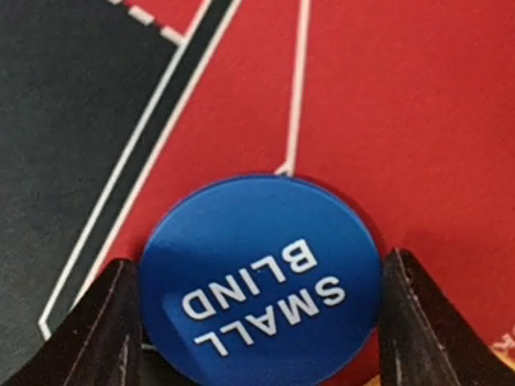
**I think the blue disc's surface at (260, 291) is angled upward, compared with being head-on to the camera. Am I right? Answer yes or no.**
no

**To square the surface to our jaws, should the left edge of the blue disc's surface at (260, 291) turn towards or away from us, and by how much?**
0 degrees

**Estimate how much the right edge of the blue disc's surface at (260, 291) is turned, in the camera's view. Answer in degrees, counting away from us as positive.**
1

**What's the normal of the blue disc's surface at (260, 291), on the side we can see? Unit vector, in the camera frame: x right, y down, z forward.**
x=0.01, y=0.21, z=-0.98

